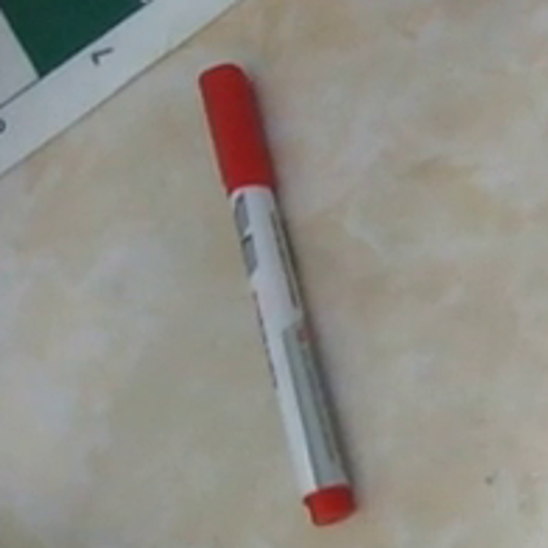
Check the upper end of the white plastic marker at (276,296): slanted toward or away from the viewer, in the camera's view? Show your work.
Ends: upper (219,65); lower (333,522)
Axis, lower to upper (right, down, forward): [-0.20, -0.87, 0.45]
Result: Away
